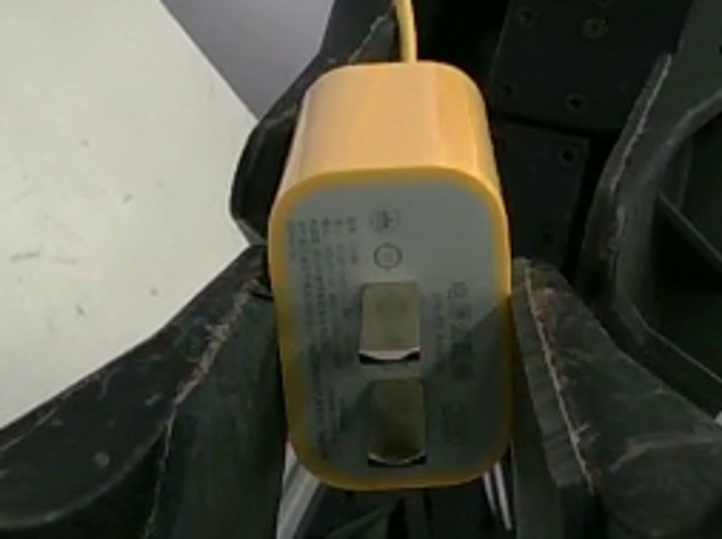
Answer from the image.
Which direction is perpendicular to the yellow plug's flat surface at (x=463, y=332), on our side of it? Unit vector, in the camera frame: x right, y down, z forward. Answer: x=-0.07, y=0.36, z=-0.93
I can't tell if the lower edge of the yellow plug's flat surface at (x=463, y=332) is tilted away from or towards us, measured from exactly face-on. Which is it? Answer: away
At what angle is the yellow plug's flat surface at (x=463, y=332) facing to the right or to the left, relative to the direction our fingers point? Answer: right by 1 degree
